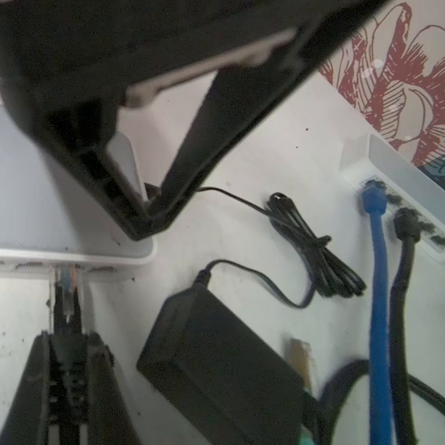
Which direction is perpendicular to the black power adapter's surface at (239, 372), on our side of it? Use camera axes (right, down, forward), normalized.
x=0.68, y=-0.45, z=-0.59
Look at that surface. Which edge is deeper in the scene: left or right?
Right.
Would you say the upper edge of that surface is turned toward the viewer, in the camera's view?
No.
